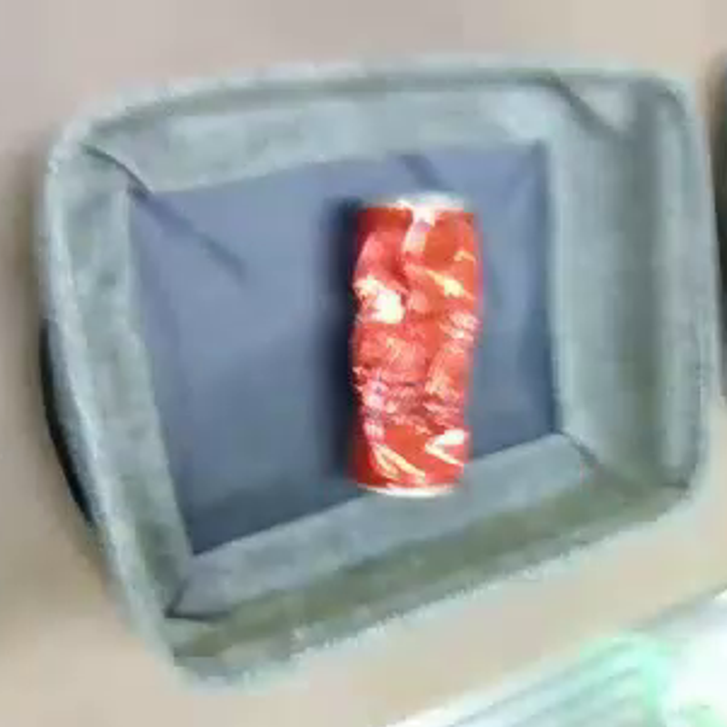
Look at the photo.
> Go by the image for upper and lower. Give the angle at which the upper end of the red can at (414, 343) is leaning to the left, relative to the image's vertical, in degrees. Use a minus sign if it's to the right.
-1
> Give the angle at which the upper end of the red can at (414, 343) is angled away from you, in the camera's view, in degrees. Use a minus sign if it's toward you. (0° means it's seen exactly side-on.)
-4
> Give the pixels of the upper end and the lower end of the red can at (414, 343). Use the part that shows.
(419, 193) and (411, 494)
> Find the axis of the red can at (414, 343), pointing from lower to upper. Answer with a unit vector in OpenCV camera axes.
(0.01, -1.00, -0.08)
